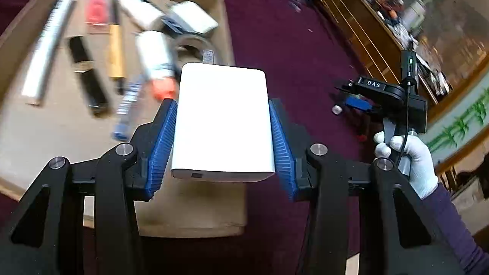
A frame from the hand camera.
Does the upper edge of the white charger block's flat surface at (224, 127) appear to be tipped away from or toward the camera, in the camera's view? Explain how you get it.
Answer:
Normal (right, down, forward): (0.19, -0.27, -0.94)
Result: away from the camera
